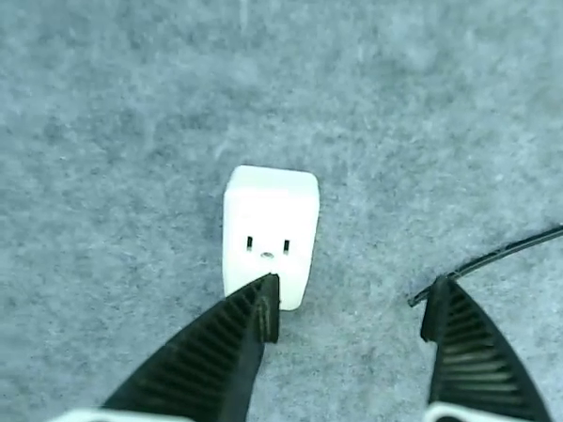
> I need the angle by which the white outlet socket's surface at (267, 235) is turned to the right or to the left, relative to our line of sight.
To the left by 6 degrees.
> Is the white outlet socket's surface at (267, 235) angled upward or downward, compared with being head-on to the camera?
Downward.
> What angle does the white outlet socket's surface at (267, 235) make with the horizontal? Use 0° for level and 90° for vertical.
3 degrees.
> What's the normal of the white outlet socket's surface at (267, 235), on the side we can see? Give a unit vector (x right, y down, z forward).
(-0.07, 0.45, -0.89)
